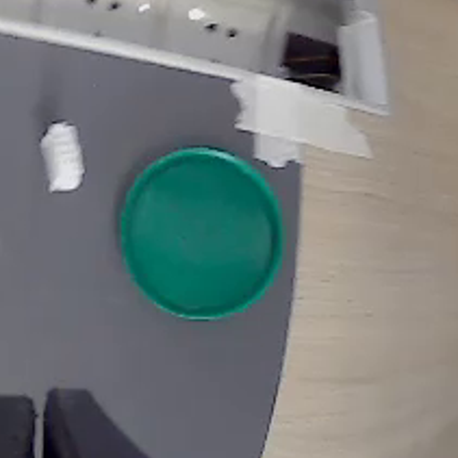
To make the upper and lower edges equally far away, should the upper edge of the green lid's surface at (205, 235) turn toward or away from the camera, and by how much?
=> turn it toward the camera by 11°
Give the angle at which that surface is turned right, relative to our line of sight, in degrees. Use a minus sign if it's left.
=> 21
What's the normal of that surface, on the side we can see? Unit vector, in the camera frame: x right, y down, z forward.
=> [0.38, -0.19, -0.91]
